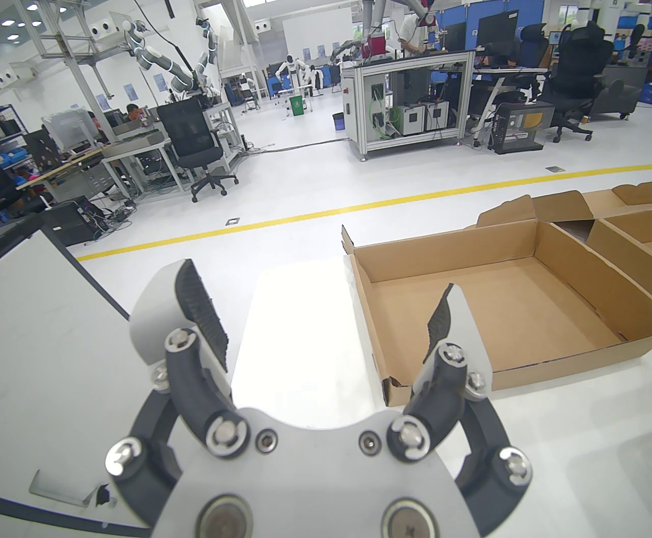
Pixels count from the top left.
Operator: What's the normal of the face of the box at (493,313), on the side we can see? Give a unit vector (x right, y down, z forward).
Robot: (-0.15, -0.77, -0.62)
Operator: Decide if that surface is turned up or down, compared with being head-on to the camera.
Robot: up
